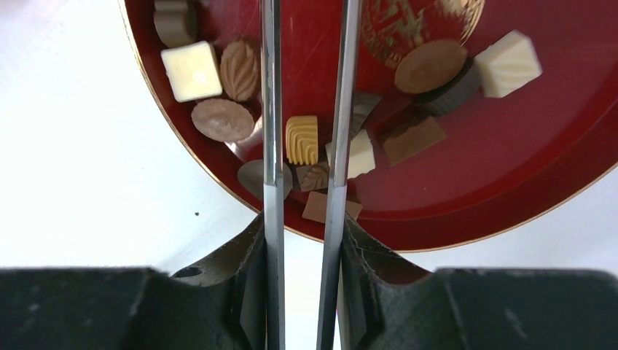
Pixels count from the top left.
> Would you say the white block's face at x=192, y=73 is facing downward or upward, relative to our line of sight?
down
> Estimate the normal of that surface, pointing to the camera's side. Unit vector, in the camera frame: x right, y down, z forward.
x=-0.01, y=0.46, z=-0.89
